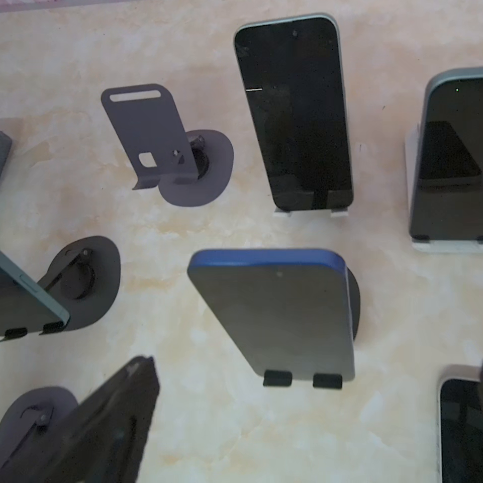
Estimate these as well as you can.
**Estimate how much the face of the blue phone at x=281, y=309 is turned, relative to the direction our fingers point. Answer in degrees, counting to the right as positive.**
-3

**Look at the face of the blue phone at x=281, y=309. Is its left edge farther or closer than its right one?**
farther

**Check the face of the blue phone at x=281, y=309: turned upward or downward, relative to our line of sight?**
down

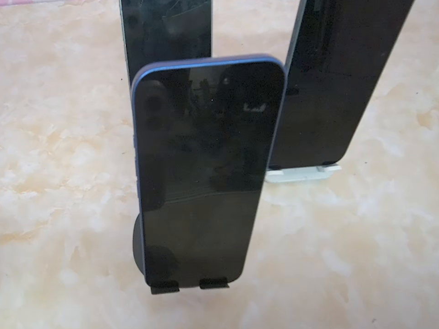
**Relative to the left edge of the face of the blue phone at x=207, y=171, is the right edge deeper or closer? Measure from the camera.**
deeper

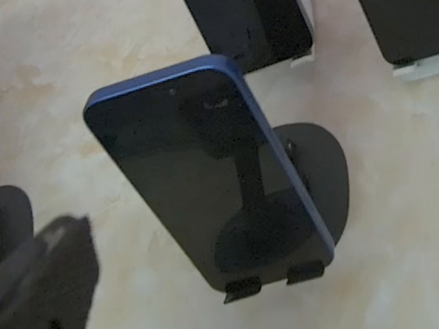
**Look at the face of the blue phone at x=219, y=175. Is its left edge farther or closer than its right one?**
farther

